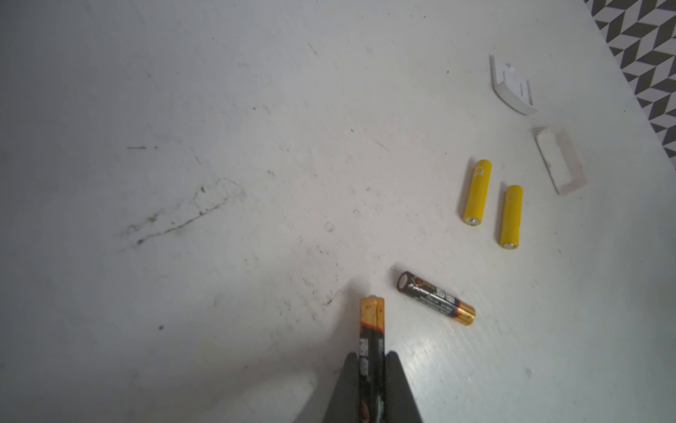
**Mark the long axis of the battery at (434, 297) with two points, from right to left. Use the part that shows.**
(474, 319) and (399, 277)

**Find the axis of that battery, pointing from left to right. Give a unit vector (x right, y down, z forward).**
x=0.87, y=0.48, z=0.14

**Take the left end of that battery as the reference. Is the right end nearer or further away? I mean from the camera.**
Further away

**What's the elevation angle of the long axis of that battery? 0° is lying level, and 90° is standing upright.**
1 degree

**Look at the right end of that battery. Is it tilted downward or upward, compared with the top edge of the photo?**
Down

